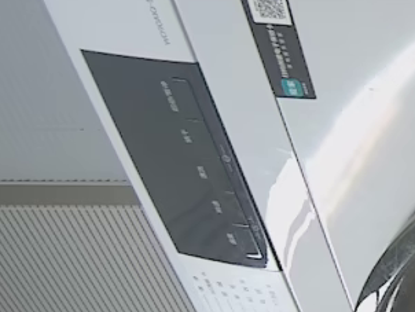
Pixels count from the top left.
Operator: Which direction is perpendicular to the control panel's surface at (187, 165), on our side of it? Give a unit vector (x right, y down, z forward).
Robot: (-0.59, 0.54, -0.60)
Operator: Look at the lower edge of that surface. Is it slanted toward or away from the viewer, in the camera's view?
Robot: away
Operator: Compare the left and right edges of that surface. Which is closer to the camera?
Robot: right
